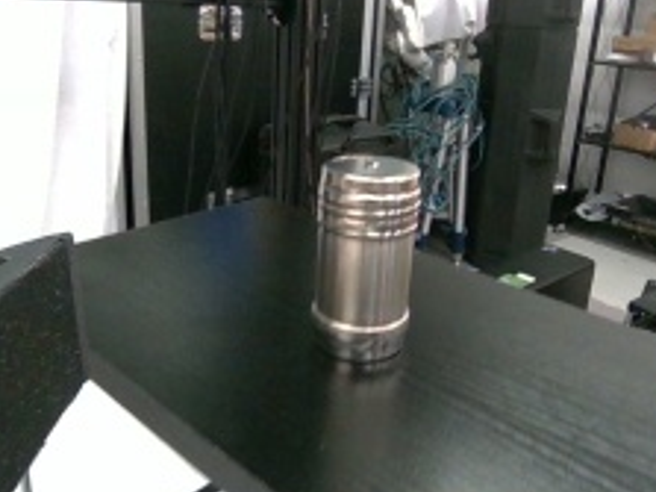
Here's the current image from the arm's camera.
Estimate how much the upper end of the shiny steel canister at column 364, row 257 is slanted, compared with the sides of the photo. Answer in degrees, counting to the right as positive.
6

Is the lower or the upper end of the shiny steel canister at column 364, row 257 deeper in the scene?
lower

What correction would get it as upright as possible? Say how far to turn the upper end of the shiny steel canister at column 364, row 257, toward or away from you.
turn it 2 degrees toward me

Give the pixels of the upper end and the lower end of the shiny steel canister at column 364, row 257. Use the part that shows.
column 375, row 156 and column 353, row 361

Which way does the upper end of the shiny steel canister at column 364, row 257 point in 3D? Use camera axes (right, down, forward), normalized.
[0.08, -0.94, -0.34]

